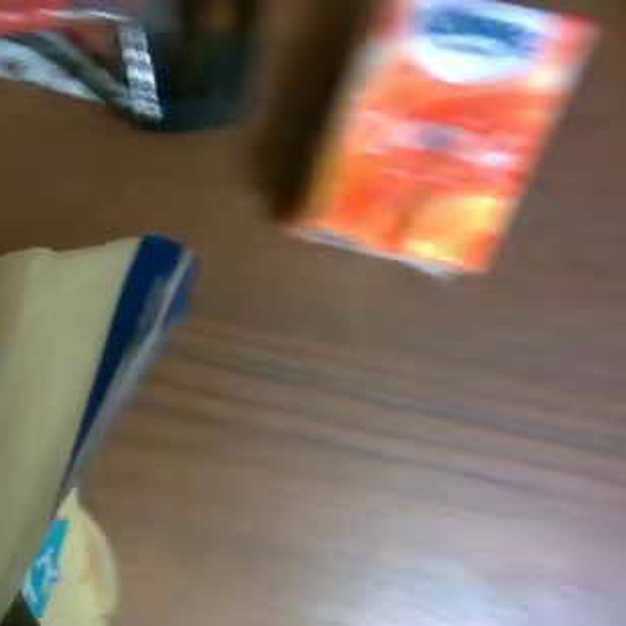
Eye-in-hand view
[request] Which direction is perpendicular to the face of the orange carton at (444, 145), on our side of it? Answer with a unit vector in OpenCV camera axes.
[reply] x=0.11, y=0.24, z=-0.96
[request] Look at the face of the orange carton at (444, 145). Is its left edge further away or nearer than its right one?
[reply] nearer
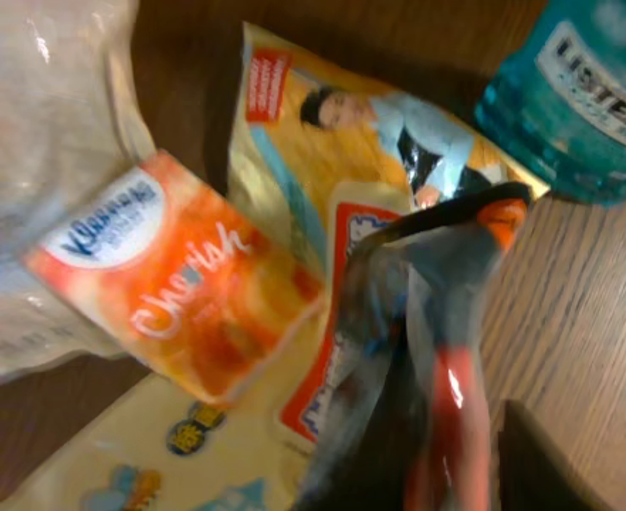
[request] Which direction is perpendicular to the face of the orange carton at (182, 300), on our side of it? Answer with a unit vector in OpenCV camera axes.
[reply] x=0.13, y=-0.21, z=-0.97
